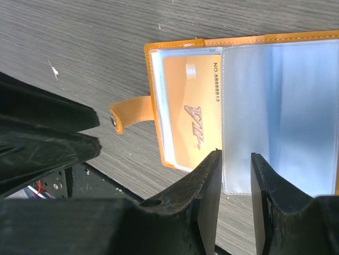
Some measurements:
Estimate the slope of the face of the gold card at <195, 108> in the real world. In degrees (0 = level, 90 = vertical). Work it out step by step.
Normal (right, down, forward): [-0.72, 0.26, -0.64]
Up: [-0.67, 0.29, -0.68]
Result: 4°.
